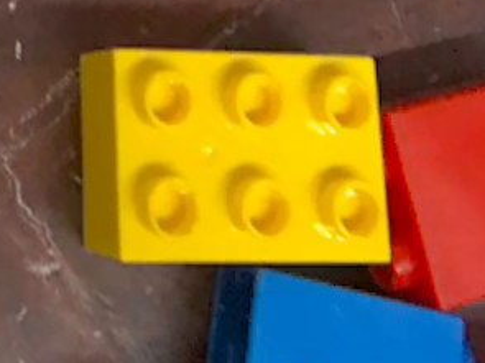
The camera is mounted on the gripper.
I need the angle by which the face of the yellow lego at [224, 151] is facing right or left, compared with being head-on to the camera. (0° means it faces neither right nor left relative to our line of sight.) 24° right
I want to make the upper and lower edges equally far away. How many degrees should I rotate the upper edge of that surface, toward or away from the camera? 0°
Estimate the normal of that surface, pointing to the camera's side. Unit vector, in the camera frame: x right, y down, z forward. [0.43, 0.02, -0.90]
